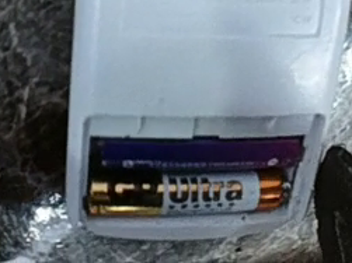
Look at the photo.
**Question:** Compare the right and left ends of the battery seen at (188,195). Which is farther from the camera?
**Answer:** right

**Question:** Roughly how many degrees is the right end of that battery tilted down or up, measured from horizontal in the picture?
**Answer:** 0°

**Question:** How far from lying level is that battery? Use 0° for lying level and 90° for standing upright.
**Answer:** 0°

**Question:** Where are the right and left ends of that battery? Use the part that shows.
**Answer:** (289,191) and (87,192)

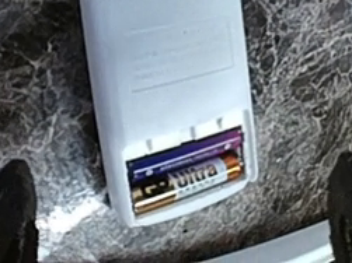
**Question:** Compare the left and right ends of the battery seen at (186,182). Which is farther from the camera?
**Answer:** right

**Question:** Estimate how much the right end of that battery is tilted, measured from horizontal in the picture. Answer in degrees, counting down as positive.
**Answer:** -20

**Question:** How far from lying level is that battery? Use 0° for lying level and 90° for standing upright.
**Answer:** 0°

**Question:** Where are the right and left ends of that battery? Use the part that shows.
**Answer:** (241,161) and (130,201)

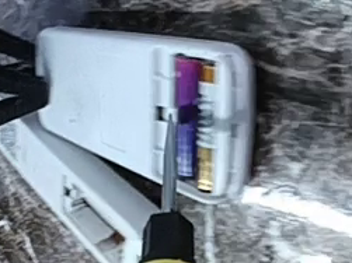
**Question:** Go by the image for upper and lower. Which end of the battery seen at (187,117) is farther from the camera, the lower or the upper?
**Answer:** lower

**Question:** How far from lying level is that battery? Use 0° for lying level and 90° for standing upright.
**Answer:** 1°

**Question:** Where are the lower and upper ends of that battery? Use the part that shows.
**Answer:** (186,178) and (188,56)

